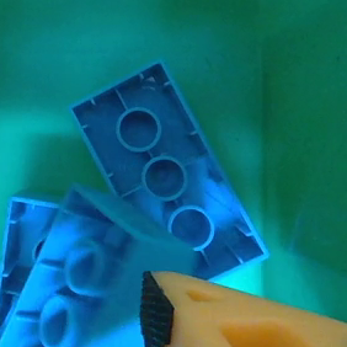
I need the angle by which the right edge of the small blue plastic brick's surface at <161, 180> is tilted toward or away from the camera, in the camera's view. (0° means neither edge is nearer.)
4 degrees away from the camera
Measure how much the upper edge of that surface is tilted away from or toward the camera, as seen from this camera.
4 degrees toward the camera
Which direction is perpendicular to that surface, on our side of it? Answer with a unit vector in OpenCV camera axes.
x=0.10, y=0.06, z=-0.99
